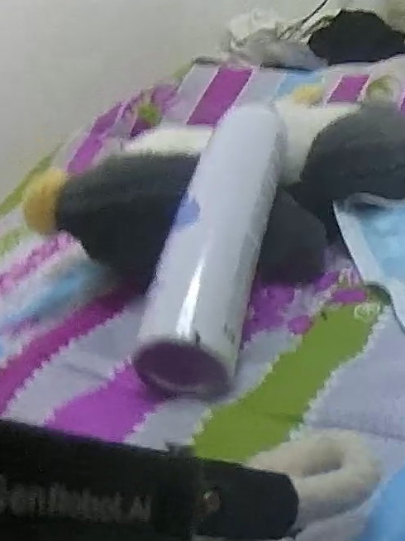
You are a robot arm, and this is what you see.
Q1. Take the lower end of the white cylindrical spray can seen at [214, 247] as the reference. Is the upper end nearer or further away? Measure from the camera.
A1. Further away.

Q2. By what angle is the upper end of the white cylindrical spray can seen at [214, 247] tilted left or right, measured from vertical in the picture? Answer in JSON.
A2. {"direction": "right", "degrees": 16}

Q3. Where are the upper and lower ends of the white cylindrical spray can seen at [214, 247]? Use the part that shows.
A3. [263, 104] and [180, 395]

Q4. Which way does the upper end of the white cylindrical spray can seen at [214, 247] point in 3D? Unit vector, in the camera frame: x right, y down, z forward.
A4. [0.19, -0.75, 0.63]

